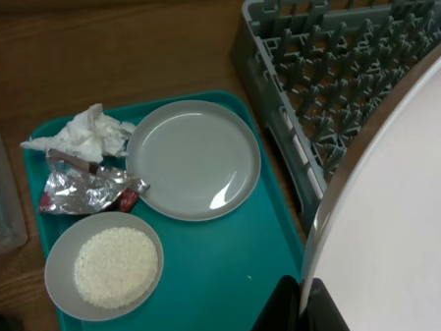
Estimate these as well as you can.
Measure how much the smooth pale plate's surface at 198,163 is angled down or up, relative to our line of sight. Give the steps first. Normal (right, down, forward): x=0.06, y=-0.35, z=-0.93
Result: up by 21°
